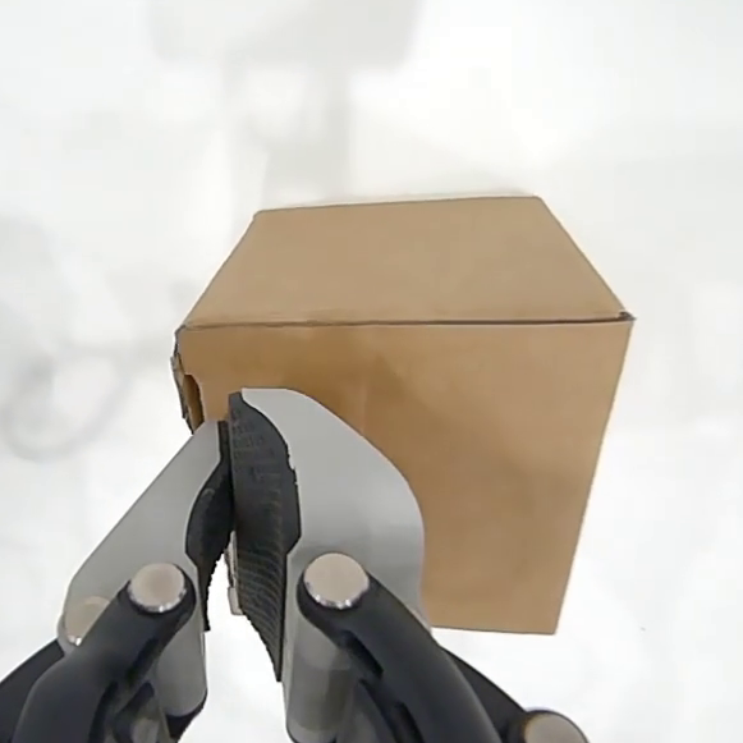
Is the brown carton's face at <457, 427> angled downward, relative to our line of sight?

Yes.

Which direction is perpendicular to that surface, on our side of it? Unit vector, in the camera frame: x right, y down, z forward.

x=0.01, y=0.46, z=-0.89

